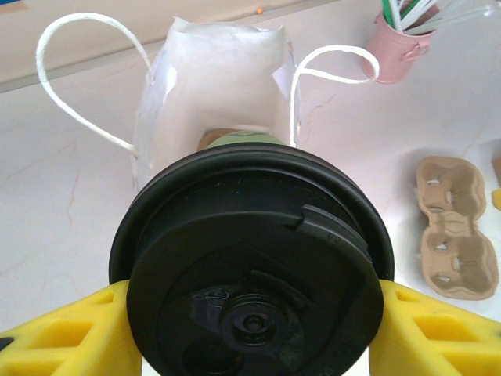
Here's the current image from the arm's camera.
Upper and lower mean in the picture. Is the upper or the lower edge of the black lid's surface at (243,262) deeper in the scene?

the lower edge

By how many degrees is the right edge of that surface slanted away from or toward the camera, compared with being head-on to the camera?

2 deg toward the camera

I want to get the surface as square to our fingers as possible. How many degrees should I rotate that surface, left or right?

0 deg

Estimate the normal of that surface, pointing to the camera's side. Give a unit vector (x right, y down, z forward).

[-0.01, 0.37, -0.93]

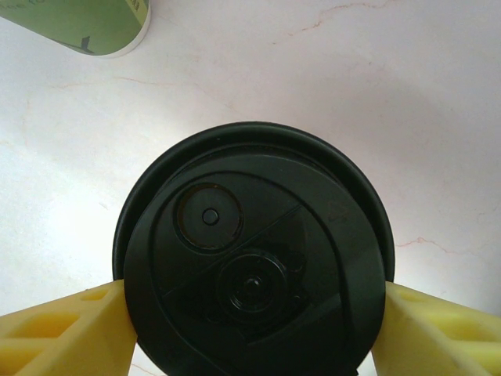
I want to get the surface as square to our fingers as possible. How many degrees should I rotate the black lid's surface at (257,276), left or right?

turn it 4 deg right

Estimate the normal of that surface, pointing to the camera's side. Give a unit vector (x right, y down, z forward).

[-0.07, 0.03, -1.00]

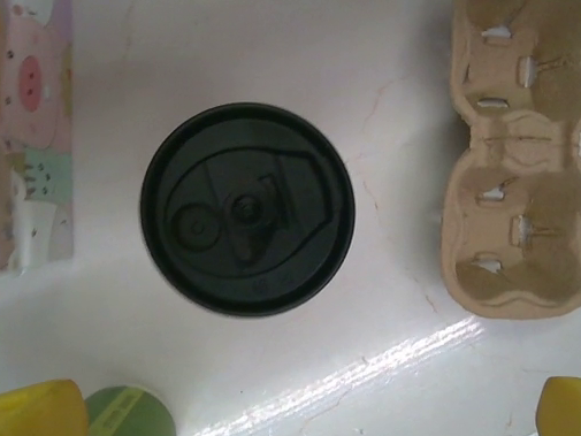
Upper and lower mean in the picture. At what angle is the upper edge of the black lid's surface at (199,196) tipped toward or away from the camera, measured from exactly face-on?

2 deg away from the camera

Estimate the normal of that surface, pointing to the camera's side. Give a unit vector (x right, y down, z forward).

[0.04, 0.00, -1.00]

